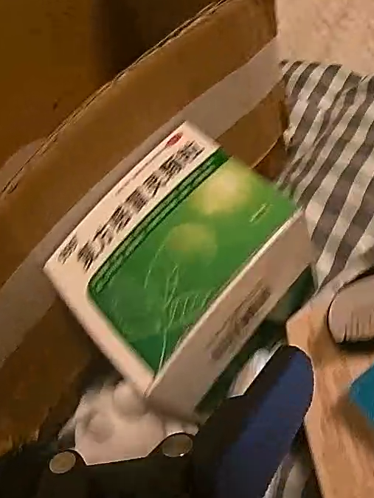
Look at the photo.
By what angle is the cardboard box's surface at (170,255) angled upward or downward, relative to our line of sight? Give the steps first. Normal (right, down, forward): x=-0.35, y=-0.48, z=-0.81
Result: 30 degrees up.
